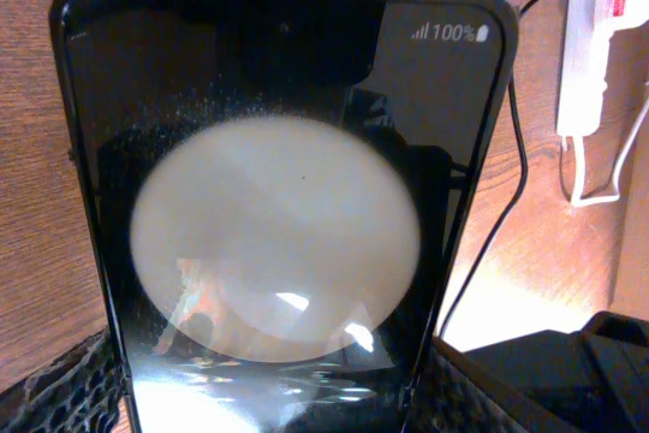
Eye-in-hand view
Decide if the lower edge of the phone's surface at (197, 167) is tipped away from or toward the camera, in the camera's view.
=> Away from the camera
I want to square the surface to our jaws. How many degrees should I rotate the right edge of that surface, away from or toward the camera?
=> 0°
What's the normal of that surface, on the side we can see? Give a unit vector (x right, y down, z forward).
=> x=0.11, y=0.39, z=-0.92
